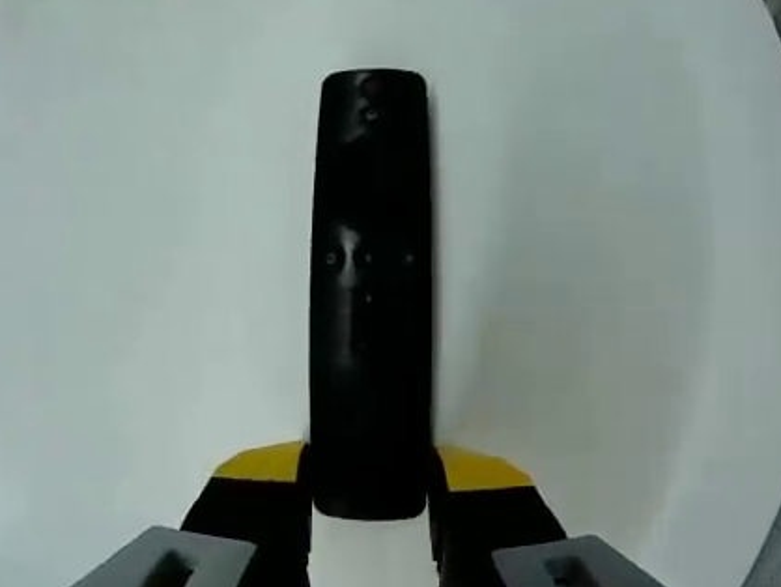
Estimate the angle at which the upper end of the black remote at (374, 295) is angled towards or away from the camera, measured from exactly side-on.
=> Away from the camera by 2°
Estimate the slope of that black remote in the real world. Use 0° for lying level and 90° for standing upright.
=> 0°
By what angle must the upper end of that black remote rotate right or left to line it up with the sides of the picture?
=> 0°
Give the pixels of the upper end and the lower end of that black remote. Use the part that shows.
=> (374, 69) and (375, 520)
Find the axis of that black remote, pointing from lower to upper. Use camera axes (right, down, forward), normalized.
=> [-0.01, -1.00, 0.03]
